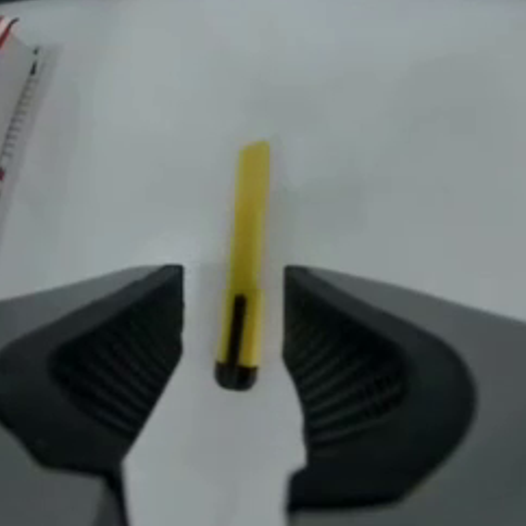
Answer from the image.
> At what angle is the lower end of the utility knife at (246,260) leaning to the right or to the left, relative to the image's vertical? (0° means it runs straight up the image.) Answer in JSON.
{"direction": "left", "degrees": 5}
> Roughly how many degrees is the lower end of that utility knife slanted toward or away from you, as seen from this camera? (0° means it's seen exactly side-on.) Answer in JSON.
{"direction": "away", "degrees": 1}
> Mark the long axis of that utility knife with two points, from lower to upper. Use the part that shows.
(233,390) and (256,141)
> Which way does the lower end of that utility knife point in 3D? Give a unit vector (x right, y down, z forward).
[-0.08, 1.00, 0.02]
